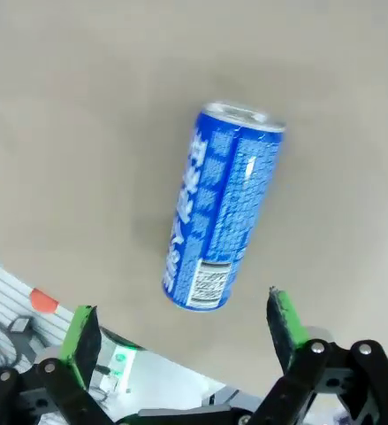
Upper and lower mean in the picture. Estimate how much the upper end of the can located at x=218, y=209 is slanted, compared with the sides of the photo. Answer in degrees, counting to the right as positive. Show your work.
Ends: upper x=244, y=107; lower x=189, y=310
Result: 15
